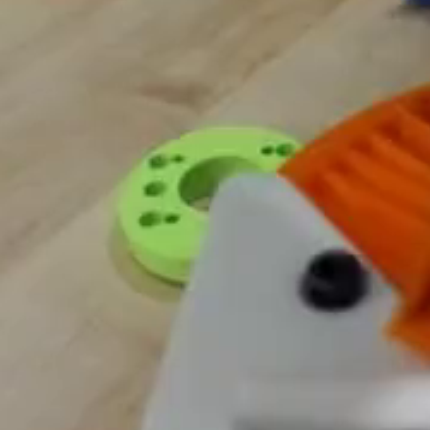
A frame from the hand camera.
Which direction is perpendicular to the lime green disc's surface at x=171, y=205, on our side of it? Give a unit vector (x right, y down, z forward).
x=-0.12, y=-0.73, z=-0.68

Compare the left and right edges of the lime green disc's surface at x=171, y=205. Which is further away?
left

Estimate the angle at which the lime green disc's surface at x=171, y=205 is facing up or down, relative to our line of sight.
up by 48 degrees

